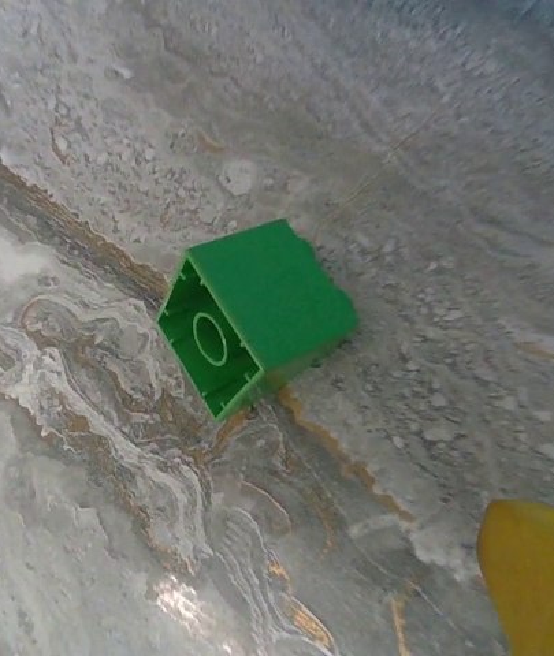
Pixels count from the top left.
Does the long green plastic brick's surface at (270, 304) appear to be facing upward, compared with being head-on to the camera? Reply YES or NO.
YES
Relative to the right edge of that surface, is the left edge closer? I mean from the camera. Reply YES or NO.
YES
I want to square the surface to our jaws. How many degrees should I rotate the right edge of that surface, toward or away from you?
Turn it 19° toward me.
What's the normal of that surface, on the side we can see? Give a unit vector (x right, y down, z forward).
x=0.41, y=-0.44, z=-0.80
